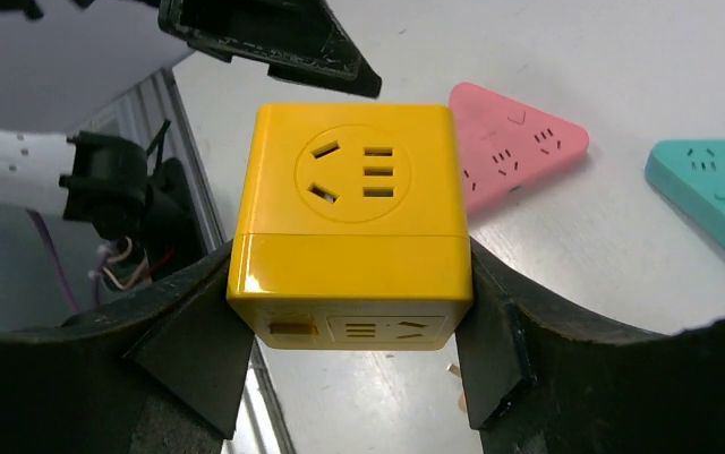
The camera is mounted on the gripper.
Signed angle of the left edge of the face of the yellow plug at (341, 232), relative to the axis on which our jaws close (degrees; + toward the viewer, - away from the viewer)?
2
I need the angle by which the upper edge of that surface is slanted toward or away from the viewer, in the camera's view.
25° away from the viewer.
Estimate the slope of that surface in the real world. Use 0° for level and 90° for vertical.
20°.
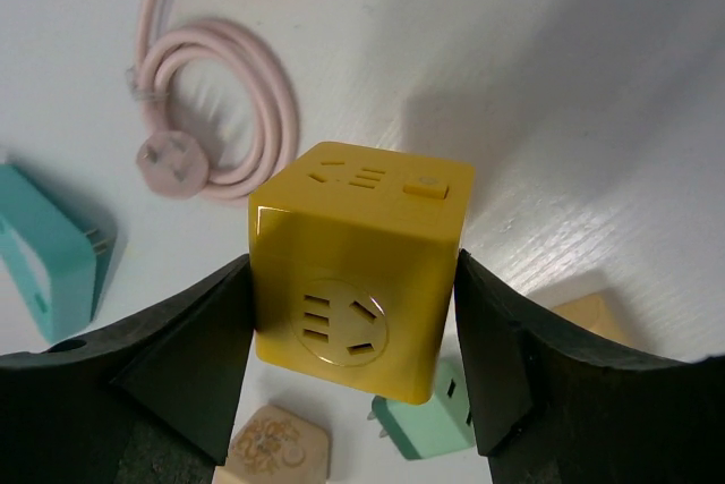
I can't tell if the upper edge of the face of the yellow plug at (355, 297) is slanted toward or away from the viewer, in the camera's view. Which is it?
Toward the viewer.
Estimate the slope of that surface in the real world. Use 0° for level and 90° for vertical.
9°.
